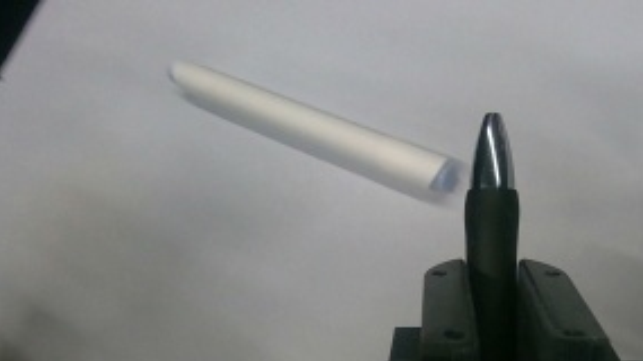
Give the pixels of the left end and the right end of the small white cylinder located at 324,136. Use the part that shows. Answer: 169,75 and 455,189
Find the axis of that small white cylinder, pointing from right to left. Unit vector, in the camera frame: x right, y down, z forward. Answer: x=-0.71, y=-0.31, z=0.64
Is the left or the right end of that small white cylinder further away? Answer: left
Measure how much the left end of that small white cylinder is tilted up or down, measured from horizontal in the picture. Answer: 22 degrees up
